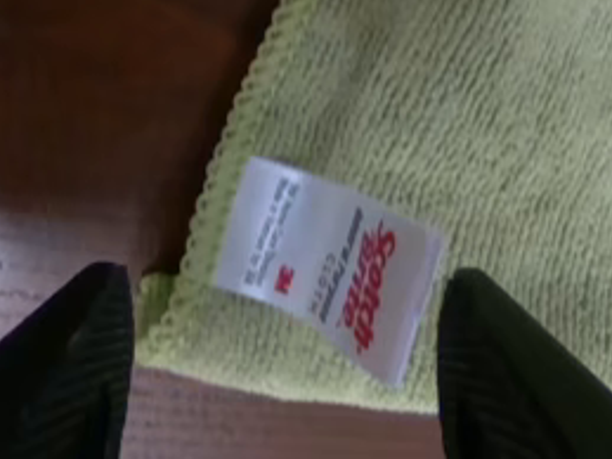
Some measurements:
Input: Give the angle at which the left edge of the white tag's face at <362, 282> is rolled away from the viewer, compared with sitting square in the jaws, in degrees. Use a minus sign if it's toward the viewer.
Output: 53
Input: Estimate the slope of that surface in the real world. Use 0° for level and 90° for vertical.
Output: 75°
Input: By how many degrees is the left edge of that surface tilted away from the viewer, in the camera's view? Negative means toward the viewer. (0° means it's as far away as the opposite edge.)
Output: 47
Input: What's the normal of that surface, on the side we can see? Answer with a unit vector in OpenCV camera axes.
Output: (-0.78, -0.13, -0.62)
